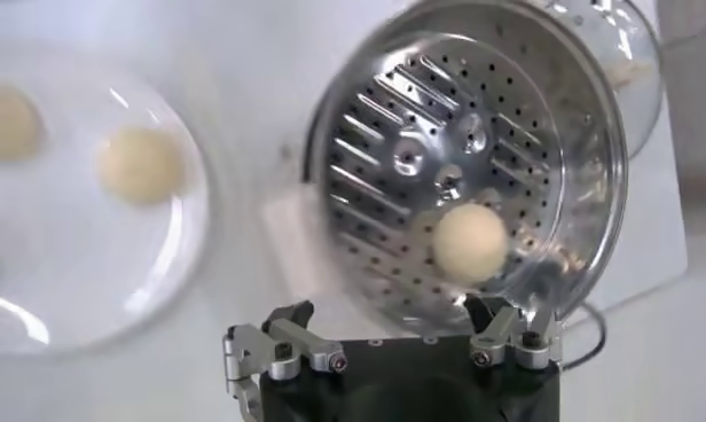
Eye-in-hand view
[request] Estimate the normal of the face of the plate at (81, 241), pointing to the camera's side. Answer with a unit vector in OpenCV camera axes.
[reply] [0.22, 0.06, -0.97]
